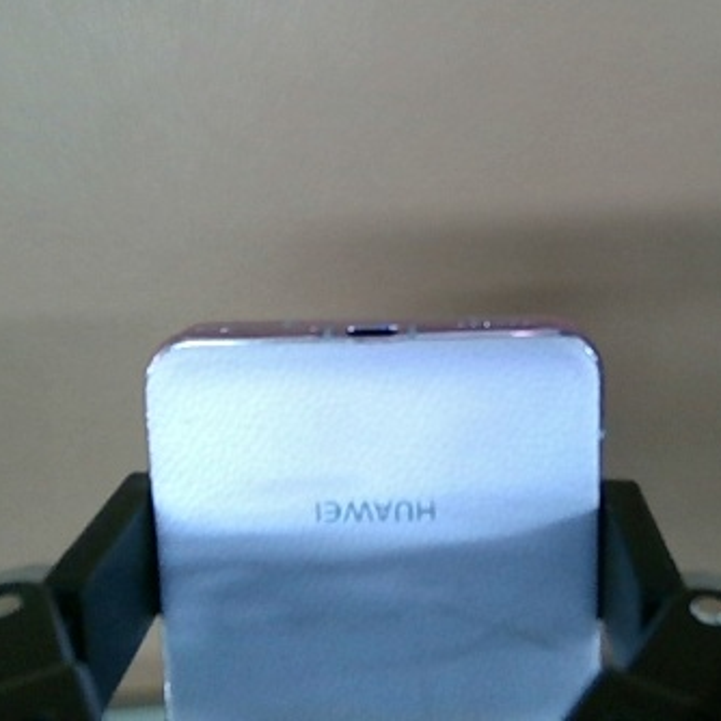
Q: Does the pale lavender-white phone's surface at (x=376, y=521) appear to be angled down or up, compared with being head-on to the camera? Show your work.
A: Normal (right, down, forward): [-0.10, 0.25, -0.96]
Result: down
